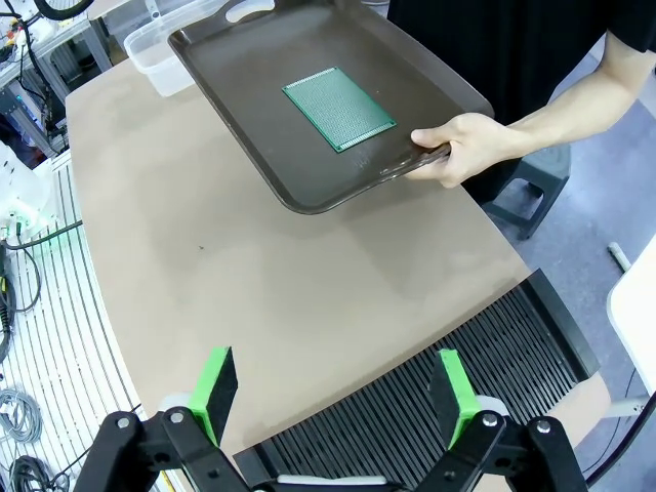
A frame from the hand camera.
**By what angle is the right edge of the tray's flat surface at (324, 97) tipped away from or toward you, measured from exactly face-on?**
3° away

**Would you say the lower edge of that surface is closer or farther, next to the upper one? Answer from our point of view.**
closer

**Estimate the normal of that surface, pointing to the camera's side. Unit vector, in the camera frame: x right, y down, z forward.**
x=0.04, y=-0.40, z=-0.91

